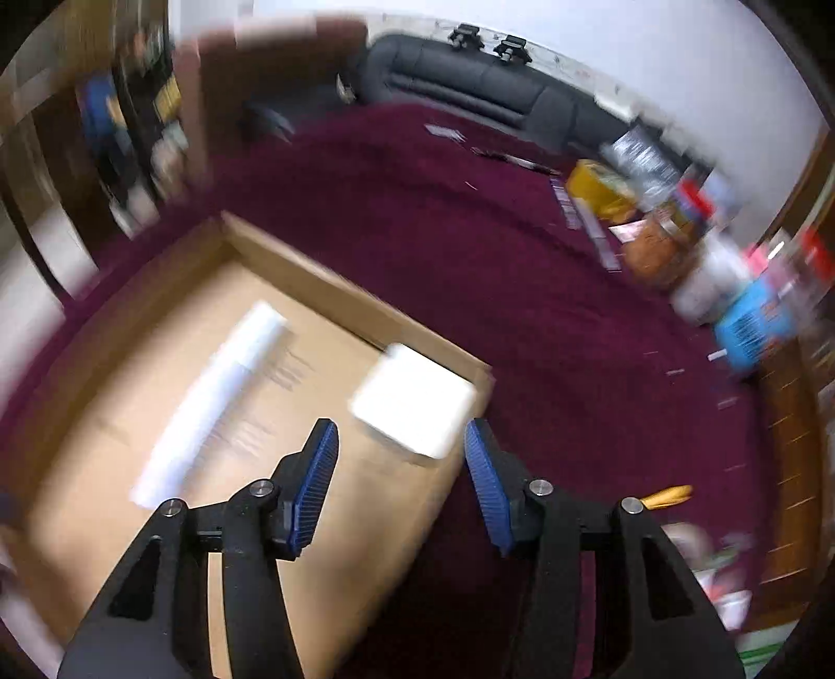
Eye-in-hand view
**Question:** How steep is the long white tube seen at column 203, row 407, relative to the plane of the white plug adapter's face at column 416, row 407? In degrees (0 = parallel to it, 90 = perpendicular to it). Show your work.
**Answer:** Ends: upper column 275, row 310; lower column 144, row 510
Axis, lower to upper (right, down, forward): x=0.37, y=-0.74, z=0.56
Other normal: x=0.18, y=-0.51, z=-0.84
Result: 2°

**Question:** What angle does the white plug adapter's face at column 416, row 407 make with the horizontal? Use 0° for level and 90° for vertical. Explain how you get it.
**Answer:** Normal (right, down, forward): x=0.18, y=-0.51, z=-0.84
Up: x=0.21, y=-0.52, z=-0.83
Result: 2°

